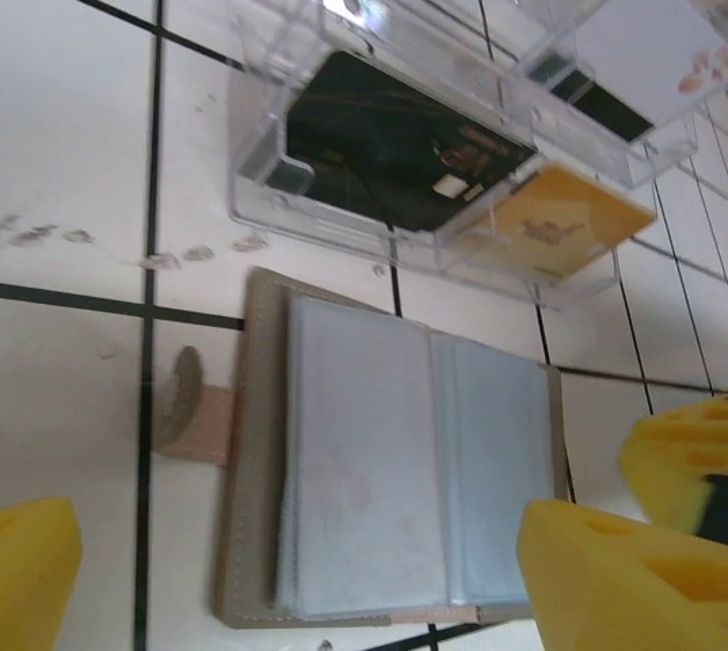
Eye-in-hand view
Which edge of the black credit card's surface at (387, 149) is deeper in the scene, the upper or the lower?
lower
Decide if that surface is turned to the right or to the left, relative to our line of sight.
right
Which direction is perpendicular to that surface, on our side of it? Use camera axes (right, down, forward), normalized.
(0.20, 0.89, -0.42)
